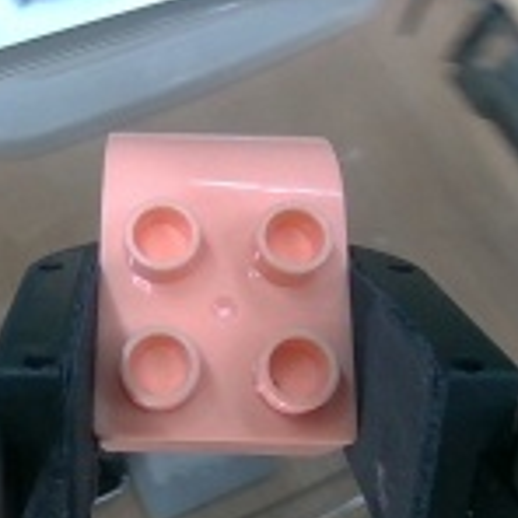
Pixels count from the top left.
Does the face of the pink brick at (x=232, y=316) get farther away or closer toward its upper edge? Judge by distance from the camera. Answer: Farther away
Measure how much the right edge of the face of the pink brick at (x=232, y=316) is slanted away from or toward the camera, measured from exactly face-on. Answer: 3 deg away
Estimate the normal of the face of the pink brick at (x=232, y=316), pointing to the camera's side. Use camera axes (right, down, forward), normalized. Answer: (0.08, -0.28, -0.96)
